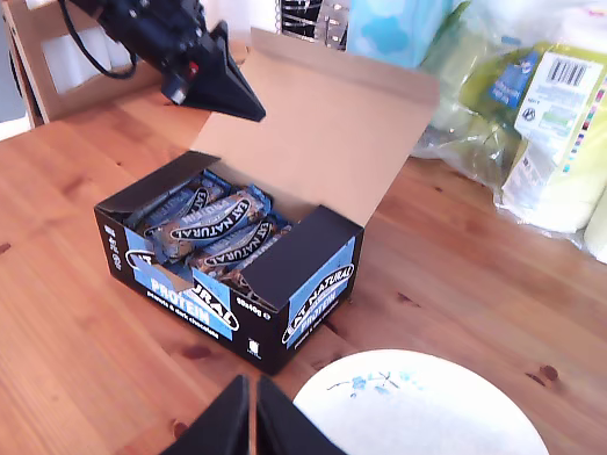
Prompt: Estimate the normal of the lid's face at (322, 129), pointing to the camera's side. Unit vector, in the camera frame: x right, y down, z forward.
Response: (-0.28, -0.36, -0.89)

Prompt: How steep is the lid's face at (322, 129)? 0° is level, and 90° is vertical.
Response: 35 deg

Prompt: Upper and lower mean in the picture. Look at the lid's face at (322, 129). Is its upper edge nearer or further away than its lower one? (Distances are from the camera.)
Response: further away

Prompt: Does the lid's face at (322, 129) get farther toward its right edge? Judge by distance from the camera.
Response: no

